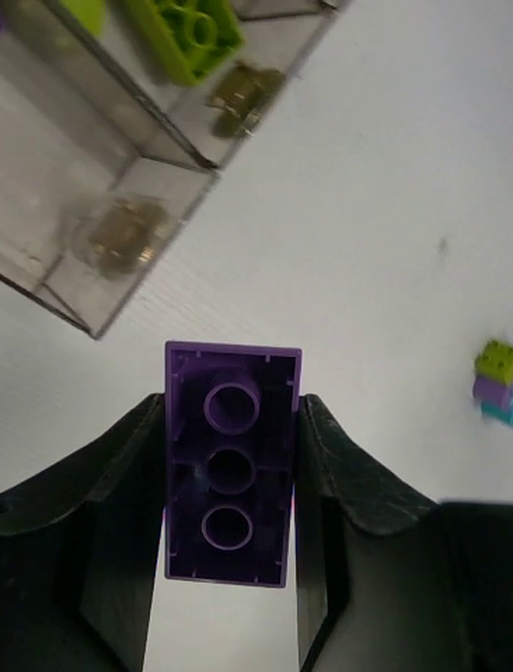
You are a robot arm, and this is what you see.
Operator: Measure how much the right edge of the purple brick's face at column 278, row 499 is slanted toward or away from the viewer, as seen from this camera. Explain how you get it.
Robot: Normal (right, down, forward): (-0.05, 0.13, -0.99)
Result: toward the viewer by 1 degree
